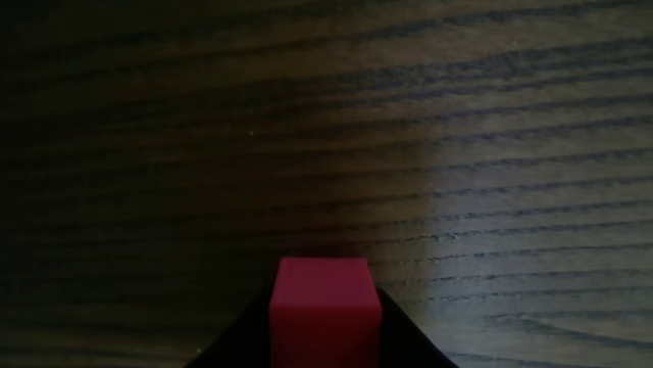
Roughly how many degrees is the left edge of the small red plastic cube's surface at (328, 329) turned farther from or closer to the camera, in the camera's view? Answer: 4° closer to the camera
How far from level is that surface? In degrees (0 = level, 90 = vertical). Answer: 5°
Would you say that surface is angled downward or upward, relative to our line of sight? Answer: downward
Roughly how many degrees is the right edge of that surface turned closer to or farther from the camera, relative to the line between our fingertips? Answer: 6° farther from the camera
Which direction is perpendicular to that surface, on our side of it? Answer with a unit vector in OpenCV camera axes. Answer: x=0.06, y=0.12, z=-0.99
